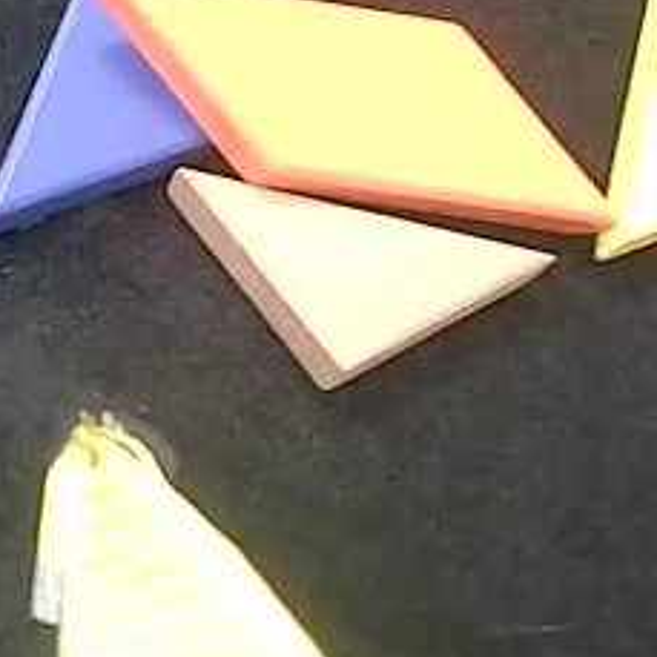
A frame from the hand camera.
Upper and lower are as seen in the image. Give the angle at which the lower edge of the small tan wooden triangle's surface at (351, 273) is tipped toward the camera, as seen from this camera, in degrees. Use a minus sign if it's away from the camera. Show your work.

Normal (right, down, forward): x=0.33, y=-0.34, z=-0.88
Result: 24

